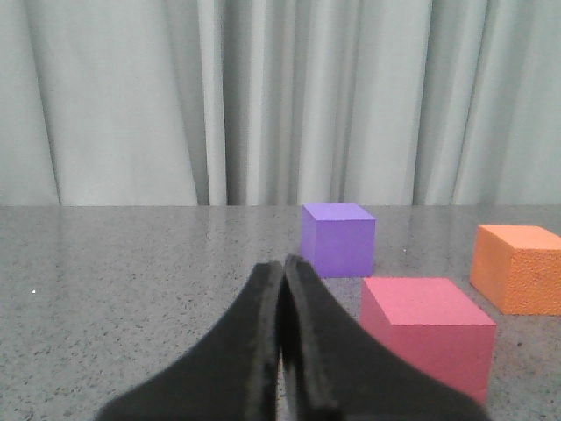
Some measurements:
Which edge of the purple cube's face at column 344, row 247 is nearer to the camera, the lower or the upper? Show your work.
Normal (right, down, forward): [0.17, 0.28, -0.95]
Result: The upper edge.

